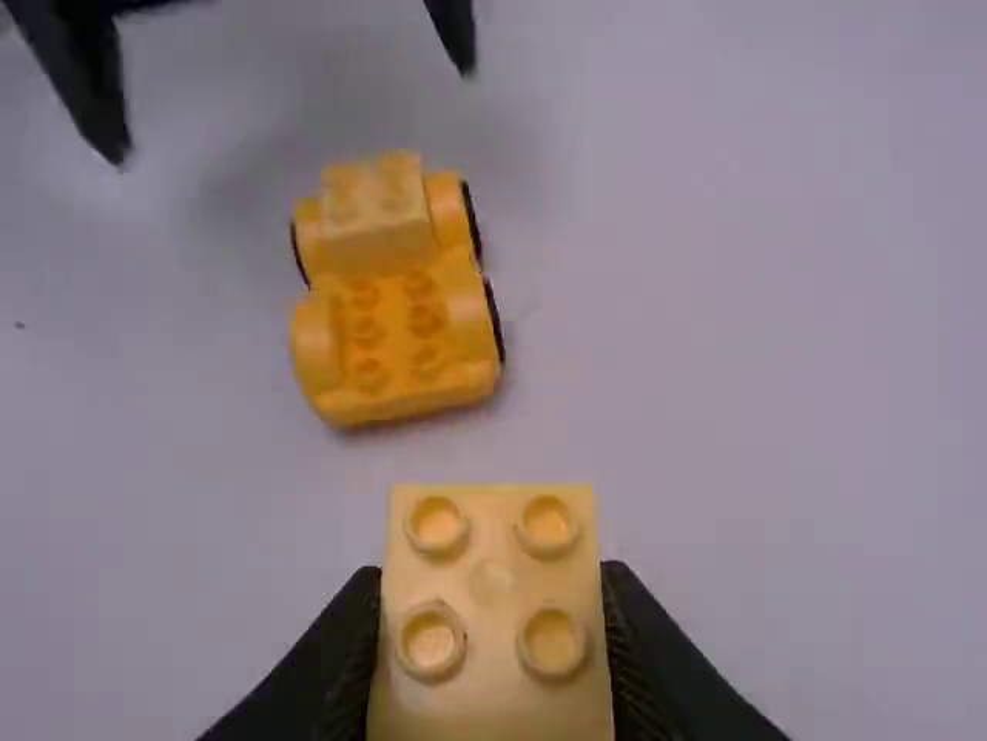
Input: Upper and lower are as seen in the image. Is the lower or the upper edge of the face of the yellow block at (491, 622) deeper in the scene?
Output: the upper edge
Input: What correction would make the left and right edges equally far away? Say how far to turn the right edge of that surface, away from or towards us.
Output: turn it 1° towards us
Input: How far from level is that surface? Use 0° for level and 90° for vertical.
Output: 8°
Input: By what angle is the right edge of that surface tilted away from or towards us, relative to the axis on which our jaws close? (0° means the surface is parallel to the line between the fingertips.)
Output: 3° away from us
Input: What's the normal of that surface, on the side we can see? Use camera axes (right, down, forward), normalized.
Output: x=0.03, y=-0.56, z=-0.83
